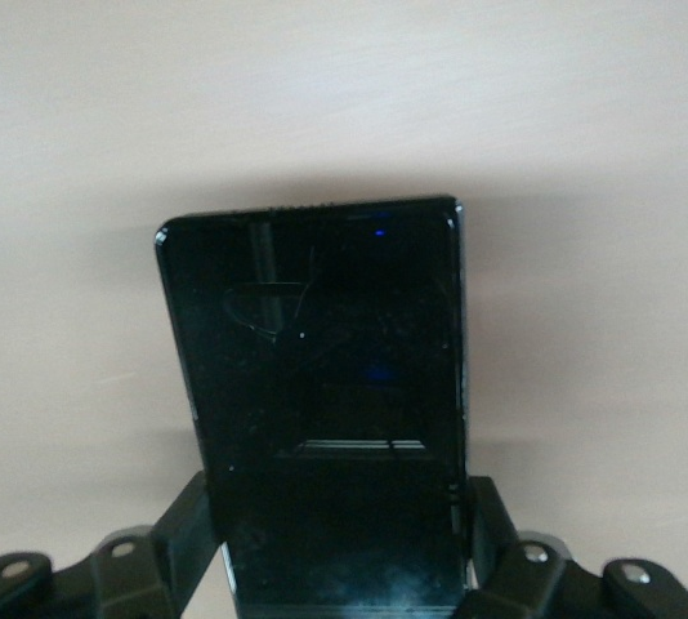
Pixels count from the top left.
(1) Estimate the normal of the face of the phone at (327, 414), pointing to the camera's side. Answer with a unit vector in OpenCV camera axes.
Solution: (-0.11, 0.29, -0.95)
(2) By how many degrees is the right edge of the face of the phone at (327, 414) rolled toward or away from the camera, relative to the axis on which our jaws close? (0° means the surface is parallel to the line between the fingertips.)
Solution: 3° toward
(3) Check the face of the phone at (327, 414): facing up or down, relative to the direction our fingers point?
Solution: Down
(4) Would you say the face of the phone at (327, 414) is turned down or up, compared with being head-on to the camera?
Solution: Down
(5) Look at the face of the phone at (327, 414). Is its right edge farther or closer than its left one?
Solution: Closer
